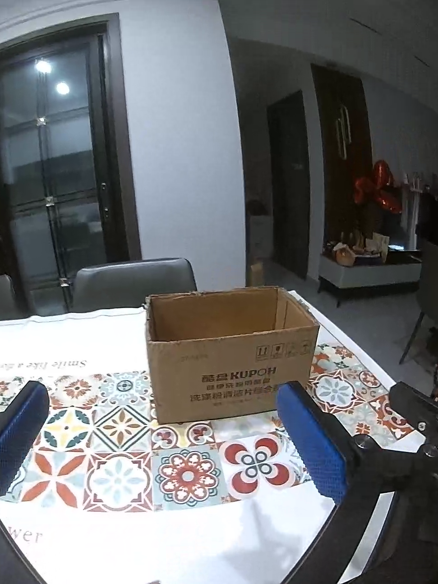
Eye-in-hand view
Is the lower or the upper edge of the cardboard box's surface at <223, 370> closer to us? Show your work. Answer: Normal (right, down, forward): [0.19, 0.39, -0.90]
Result: The upper edge.
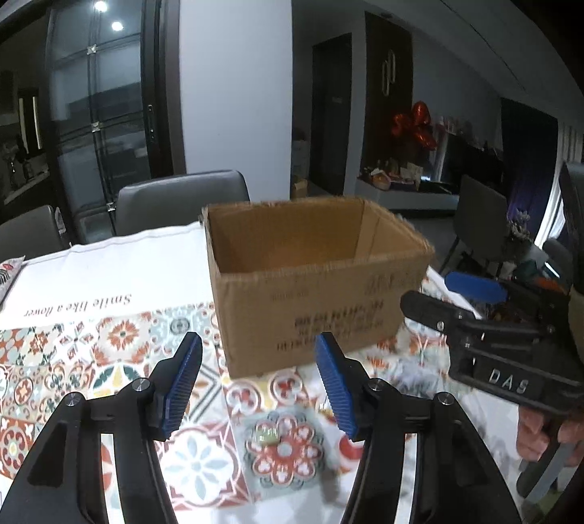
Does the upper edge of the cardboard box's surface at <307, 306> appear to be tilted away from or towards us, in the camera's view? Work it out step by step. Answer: Normal (right, down, forward): [0.32, 0.56, -0.76]
Result: Towards us.
